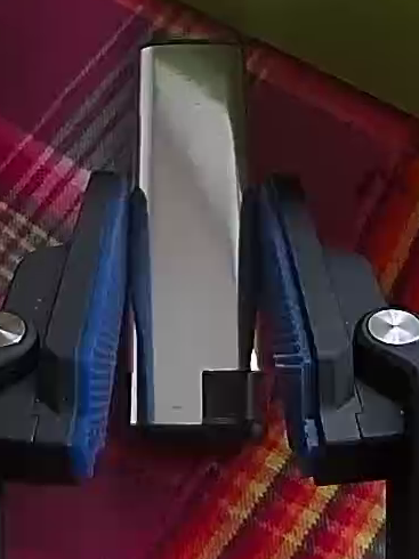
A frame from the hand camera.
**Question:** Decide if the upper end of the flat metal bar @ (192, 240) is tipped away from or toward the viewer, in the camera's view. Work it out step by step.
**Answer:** Ends: upper (190, 39); lower (194, 438)
Axis, lower to upper (right, down, forward): [-0.02, -0.96, 0.29]
Result: Away from the viewer.

